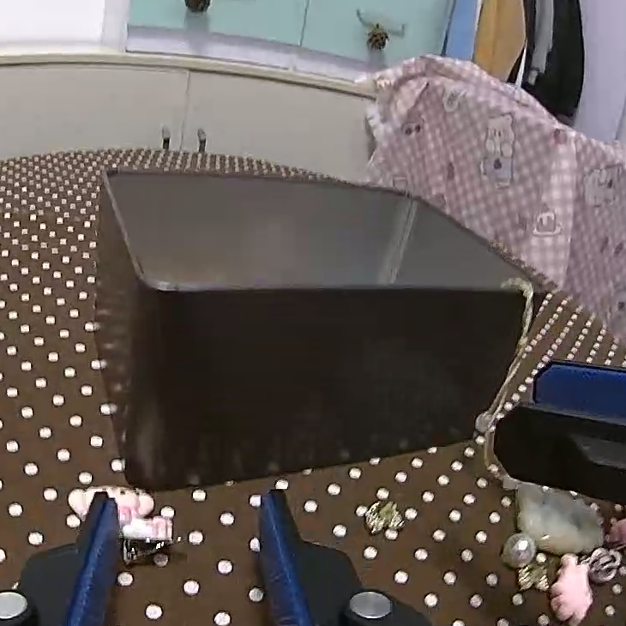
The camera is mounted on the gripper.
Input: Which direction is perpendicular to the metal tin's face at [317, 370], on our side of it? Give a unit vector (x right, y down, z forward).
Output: x=0.42, y=0.53, z=-0.74
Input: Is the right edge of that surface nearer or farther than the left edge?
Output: farther
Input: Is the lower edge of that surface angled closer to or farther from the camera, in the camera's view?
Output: farther from the camera
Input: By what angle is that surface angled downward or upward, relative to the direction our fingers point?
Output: downward by 24 degrees
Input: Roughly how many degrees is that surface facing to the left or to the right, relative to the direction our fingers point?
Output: to the right by 15 degrees
